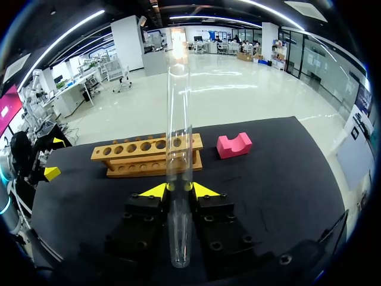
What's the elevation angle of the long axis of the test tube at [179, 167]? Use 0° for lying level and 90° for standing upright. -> 34 degrees
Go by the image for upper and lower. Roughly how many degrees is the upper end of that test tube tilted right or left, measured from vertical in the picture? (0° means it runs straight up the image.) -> 0 degrees
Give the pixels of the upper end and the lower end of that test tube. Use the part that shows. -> [179, 64] and [180, 267]
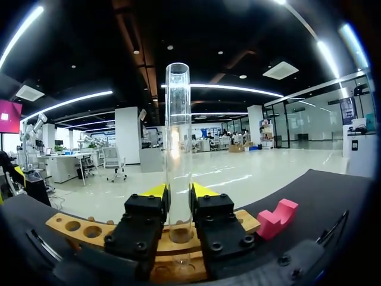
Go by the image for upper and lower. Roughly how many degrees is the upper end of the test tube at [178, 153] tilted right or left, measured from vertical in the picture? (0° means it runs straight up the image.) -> left by 1 degree
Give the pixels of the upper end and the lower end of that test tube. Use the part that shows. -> [177, 62] and [181, 242]
